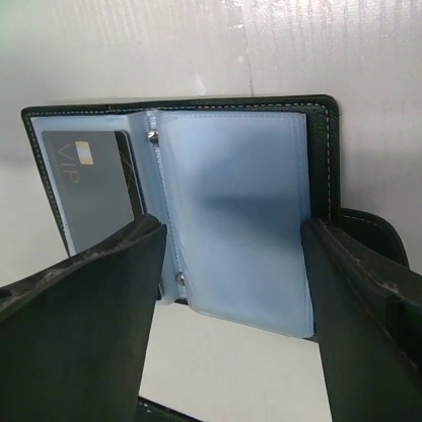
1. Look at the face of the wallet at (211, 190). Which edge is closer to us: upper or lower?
Upper
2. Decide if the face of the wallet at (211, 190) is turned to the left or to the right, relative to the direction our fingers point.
Left
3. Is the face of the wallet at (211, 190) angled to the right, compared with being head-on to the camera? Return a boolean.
False
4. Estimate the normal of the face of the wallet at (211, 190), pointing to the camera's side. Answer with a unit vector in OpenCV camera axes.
[-0.47, 0.42, -0.77]
